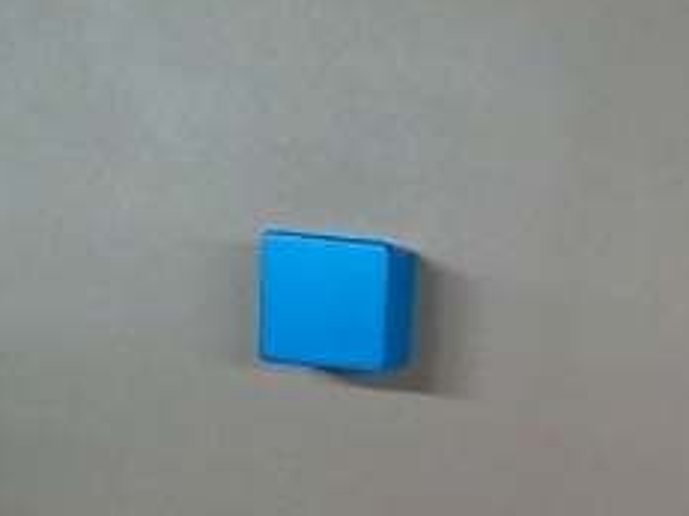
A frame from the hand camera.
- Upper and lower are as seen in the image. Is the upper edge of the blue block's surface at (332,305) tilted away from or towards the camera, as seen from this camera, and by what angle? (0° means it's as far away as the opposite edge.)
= 1° away
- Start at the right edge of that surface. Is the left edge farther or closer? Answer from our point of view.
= farther
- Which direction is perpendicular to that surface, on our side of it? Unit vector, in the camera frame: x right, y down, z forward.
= (-0.22, -0.05, -0.97)
